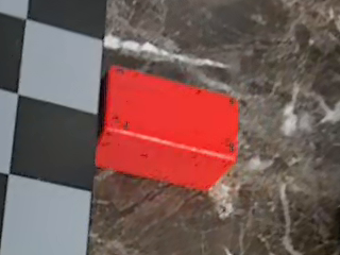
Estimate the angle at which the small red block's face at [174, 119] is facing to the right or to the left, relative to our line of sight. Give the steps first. Normal (right, down, forward): [0.39, -0.47, -0.79]
Result: To the right by 26 deg.
